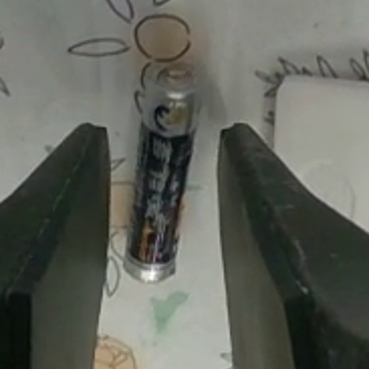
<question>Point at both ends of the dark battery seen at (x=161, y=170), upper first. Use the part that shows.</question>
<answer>(x=174, y=63) and (x=147, y=281)</answer>
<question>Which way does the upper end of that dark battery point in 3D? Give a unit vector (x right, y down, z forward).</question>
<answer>[0.12, -0.89, -0.45]</answer>
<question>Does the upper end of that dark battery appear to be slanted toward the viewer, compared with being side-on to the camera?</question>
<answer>Yes.</answer>
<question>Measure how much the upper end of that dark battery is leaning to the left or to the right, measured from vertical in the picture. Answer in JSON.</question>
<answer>{"direction": "right", "degrees": 7}</answer>
